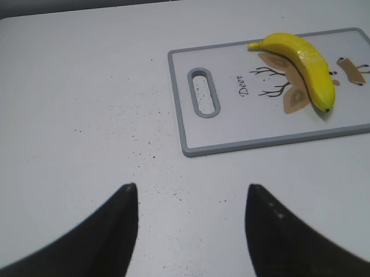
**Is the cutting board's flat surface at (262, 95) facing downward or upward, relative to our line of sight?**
up

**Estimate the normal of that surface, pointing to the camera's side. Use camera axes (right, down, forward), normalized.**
(-0.06, -0.56, -0.82)

